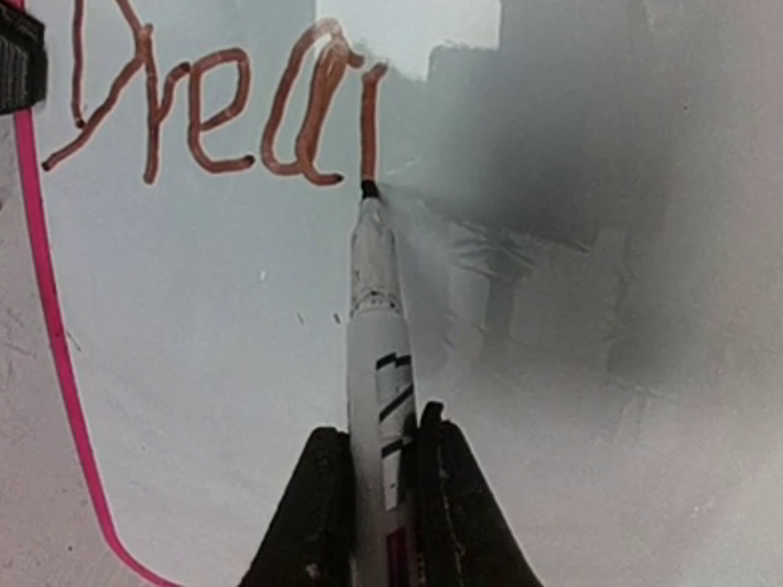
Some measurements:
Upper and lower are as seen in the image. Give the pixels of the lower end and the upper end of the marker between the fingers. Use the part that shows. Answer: (386, 586) and (374, 180)
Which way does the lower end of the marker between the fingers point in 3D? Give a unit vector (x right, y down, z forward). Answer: (0.03, 0.67, -0.74)
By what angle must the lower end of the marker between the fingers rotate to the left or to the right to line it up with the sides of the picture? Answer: turn it to the left by 2 degrees
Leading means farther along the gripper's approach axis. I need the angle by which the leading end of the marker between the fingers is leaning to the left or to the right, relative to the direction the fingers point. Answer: to the left by 1 degree
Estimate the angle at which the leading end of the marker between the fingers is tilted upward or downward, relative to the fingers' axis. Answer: 0 degrees
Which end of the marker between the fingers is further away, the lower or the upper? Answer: the upper end
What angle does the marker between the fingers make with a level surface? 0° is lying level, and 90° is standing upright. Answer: 27 degrees
